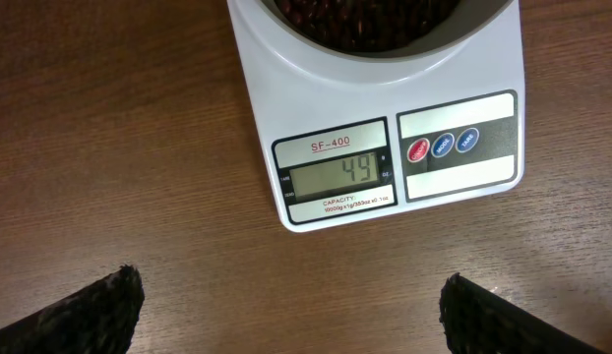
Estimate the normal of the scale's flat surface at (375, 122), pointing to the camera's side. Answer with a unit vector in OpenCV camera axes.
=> [0.03, 0.29, -0.96]
